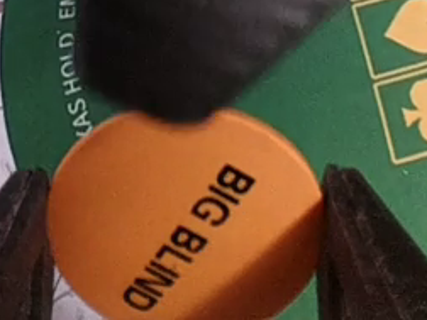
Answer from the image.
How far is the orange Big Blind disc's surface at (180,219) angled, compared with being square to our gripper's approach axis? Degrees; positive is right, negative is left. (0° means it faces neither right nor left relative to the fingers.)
-5
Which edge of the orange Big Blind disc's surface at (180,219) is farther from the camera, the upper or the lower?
The lower edge
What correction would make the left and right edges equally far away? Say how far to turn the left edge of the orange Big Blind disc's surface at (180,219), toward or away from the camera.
Turn it toward the camera by 5°
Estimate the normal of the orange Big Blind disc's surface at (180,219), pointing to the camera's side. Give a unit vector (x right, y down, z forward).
x=-0.03, y=0.38, z=-0.92
